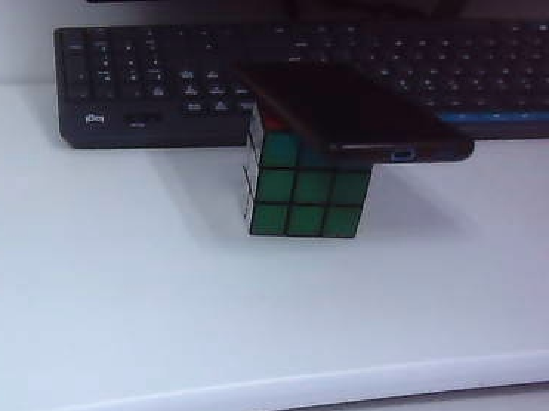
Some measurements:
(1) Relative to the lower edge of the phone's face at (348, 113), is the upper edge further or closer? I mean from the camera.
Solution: further
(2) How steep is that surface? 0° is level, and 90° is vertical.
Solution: 1 deg
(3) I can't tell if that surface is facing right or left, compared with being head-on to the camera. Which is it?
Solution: right
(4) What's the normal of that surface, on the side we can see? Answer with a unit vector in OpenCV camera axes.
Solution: x=0.13, y=-0.90, z=-0.42
